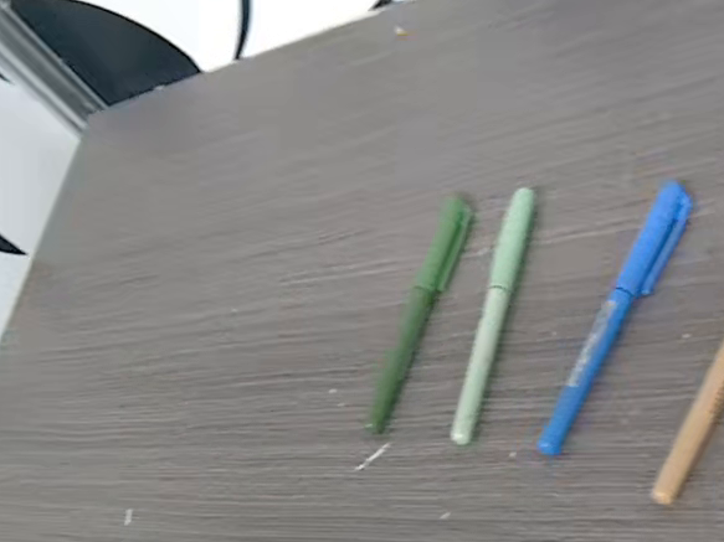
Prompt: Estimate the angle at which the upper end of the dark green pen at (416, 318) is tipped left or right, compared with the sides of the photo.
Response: 22 degrees right

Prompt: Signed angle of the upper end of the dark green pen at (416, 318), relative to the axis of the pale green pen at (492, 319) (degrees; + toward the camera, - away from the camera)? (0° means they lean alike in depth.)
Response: 5

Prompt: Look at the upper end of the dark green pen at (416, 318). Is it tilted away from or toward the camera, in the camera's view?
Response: away from the camera

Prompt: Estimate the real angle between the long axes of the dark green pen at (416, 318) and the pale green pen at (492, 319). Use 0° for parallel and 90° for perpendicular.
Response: 8 degrees

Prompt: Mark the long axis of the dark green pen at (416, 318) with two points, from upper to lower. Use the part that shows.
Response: (465, 199) and (369, 431)

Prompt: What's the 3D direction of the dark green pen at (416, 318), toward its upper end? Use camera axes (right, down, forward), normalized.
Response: [0.40, -0.84, 0.36]

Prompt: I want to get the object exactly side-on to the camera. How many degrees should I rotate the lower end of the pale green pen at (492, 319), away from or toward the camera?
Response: turn it 27 degrees away from the camera

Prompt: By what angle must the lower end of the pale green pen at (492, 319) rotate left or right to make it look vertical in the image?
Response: turn it 15 degrees right

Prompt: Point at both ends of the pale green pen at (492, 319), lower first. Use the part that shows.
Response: (459, 444) and (526, 187)

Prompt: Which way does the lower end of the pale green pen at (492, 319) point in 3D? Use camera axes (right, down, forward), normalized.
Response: [-0.29, 0.84, -0.46]

